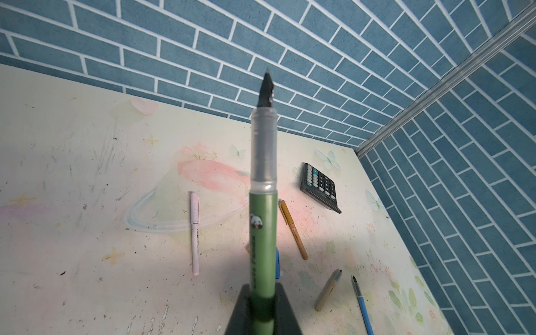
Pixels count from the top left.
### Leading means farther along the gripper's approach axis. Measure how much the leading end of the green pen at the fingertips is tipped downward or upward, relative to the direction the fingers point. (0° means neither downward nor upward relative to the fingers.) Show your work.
Ends: upper [266, 72]; lower [260, 334]
Axis, lower to upper (right, down, forward): [0.02, -1.00, 0.01]
Fingers: [-0.05, -0.38, 0.92]
Result: Upward by 67 deg

